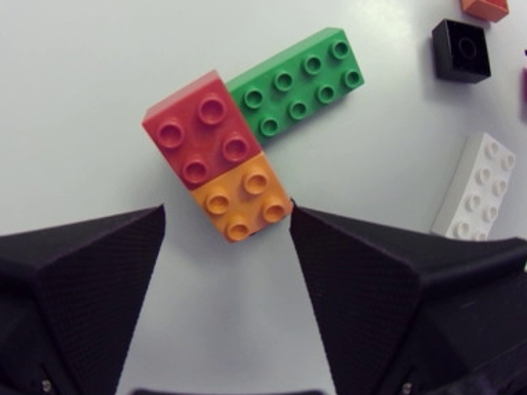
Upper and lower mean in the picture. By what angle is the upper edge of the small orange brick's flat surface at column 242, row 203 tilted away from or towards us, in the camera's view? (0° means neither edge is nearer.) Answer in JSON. {"direction": "towards", "degrees": 28}
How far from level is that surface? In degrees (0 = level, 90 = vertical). 27 deg
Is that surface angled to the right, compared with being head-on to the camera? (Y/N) Y
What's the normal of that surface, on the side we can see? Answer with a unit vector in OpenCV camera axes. x=0.24, y=0.44, z=-0.86
